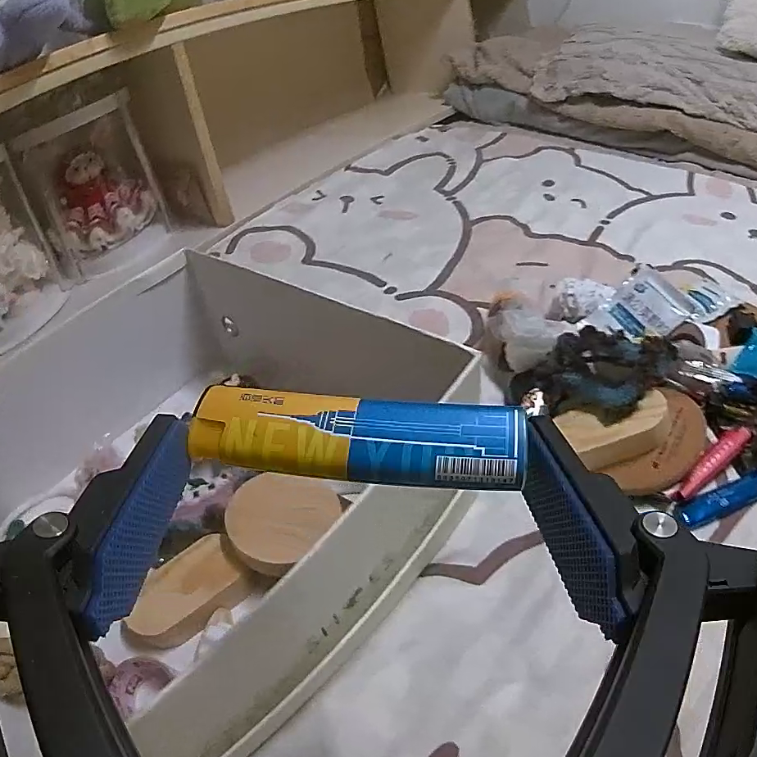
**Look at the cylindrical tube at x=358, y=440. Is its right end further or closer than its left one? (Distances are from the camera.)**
closer

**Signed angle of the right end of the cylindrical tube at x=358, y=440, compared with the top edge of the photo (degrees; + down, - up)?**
6

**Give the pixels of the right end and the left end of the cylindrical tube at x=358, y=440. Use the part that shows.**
x=526, y=452 and x=190, y=417

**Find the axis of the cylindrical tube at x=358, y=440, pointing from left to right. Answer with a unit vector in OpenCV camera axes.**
[0.98, 0.08, -0.17]

